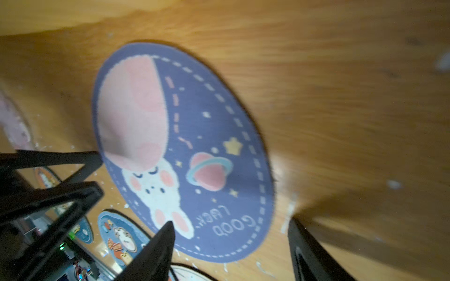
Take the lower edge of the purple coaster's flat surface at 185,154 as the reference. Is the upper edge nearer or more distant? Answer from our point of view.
nearer
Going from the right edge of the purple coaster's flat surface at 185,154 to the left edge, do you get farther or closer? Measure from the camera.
farther
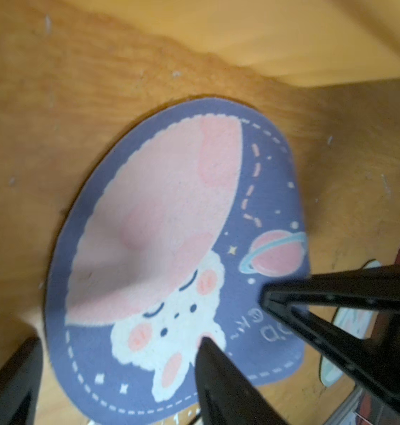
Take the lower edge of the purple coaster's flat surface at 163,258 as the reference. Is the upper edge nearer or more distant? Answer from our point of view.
nearer
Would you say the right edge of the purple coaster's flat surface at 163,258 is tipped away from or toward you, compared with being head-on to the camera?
away from me
